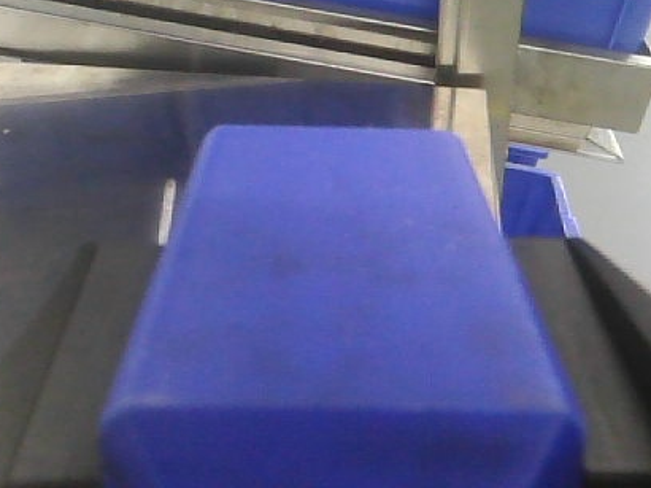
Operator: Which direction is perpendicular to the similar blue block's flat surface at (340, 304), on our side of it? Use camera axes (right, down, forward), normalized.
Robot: (-0.02, -0.82, -0.58)
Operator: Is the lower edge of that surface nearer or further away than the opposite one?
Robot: Nearer
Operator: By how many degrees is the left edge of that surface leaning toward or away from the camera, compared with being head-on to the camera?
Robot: Away by 1 degree
